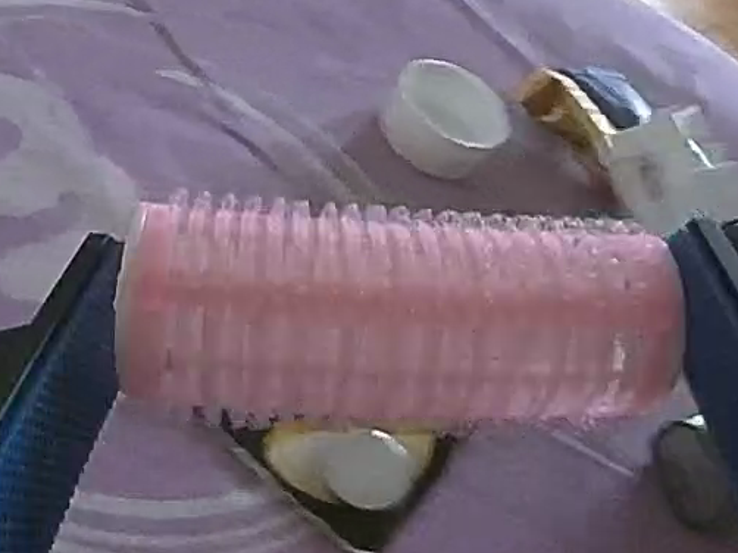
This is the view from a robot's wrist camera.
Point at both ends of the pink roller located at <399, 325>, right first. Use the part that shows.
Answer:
<682, 318> and <115, 312>
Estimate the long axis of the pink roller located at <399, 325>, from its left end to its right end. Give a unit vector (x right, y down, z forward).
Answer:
x=1.00, y=0.02, z=0.07
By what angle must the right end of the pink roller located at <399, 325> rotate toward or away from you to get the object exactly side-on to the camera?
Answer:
turn it toward me by 7°
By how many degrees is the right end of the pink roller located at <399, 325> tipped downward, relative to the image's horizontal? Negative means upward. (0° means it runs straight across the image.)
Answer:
1
